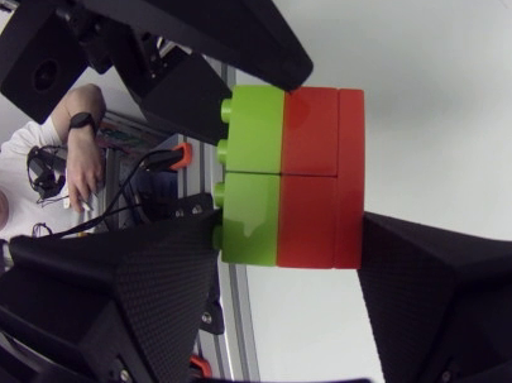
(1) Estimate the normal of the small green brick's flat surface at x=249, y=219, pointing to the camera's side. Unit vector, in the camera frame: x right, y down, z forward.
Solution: [-0.17, 0.00, -0.99]
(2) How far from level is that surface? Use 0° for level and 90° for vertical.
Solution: 37°
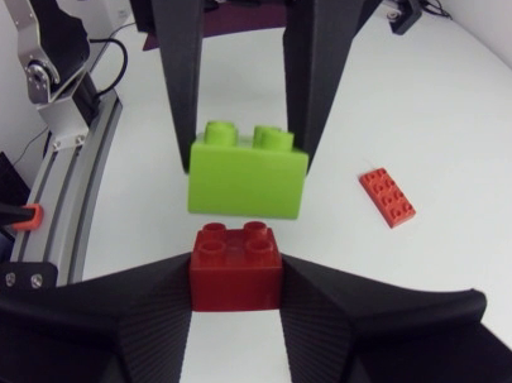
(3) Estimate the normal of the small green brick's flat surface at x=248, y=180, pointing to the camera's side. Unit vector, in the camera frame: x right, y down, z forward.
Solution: [0.10, 0.28, -0.96]
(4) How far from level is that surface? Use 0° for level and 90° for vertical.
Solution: 53°
